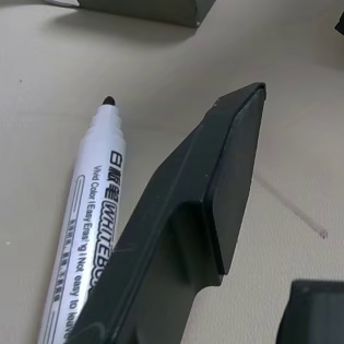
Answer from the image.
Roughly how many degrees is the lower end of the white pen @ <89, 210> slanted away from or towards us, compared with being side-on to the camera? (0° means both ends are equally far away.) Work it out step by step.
Ends: lower <59, 343>; upper <112, 98>
Axis, upper to lower (right, down, forward): x=-0.03, y=0.84, z=-0.54
Result: towards us by 30°

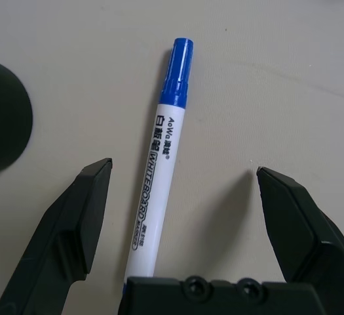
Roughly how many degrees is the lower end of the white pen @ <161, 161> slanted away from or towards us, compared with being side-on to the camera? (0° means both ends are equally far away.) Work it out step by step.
Ends: lower <138, 286>; upper <184, 38>
Axis, upper to lower (right, down, forward): x=-0.19, y=0.98, z=0.04
Result: away from us by 4°

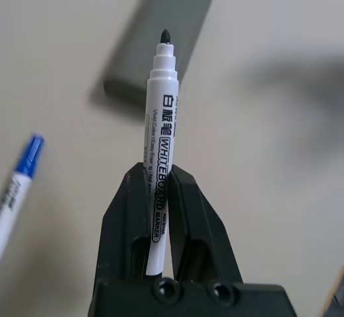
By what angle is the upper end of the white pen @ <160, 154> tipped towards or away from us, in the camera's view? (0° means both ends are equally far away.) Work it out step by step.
Ends: upper <163, 30>; lower <156, 276>
Axis, lower to upper (right, down, forward): x=0.03, y=-0.99, z=-0.14
Result: towards us by 9°

